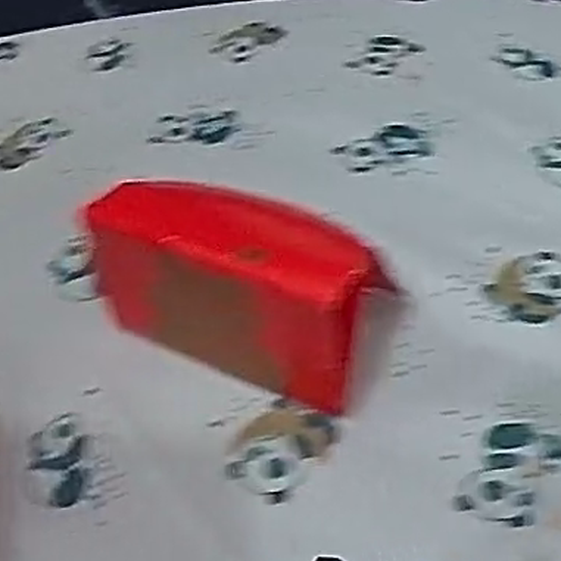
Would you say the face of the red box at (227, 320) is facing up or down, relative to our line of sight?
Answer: Down
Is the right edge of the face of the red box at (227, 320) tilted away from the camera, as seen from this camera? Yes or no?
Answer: No
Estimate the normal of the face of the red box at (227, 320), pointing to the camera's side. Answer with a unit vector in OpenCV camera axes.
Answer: [-0.50, 0.64, -0.58]
